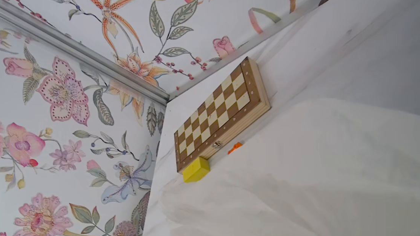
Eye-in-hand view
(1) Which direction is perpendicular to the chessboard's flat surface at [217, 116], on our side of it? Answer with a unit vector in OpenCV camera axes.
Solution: [-0.72, -0.39, -0.58]
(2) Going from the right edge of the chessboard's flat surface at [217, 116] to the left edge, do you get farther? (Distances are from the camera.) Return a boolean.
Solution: true
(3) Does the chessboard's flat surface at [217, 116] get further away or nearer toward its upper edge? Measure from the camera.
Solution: further away
